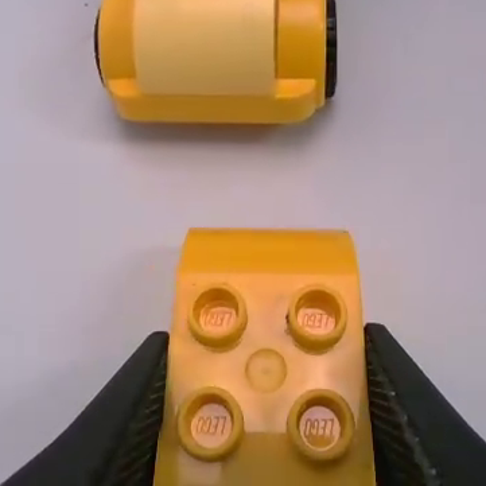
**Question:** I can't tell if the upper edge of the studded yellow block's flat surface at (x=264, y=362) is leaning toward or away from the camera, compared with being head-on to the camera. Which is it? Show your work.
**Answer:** Normal (right, down, forward): [-0.06, -0.37, -0.93]
Result: away from the camera

